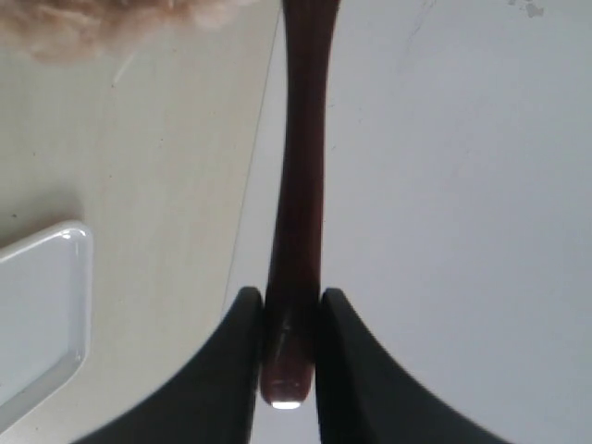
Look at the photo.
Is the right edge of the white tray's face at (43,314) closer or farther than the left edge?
farther
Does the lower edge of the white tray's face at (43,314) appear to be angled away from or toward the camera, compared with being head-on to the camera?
away
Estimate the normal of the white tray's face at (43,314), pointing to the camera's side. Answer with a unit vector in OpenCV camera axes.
(0.84, 0.46, -0.30)
